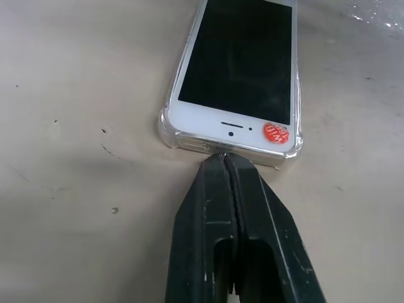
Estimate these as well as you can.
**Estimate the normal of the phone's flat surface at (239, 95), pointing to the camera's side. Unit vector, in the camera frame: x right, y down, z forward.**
(0.12, -0.45, -0.88)

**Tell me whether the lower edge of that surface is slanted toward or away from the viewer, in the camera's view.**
Toward.

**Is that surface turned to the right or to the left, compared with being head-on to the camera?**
Right.

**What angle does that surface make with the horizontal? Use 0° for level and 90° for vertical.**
4°.

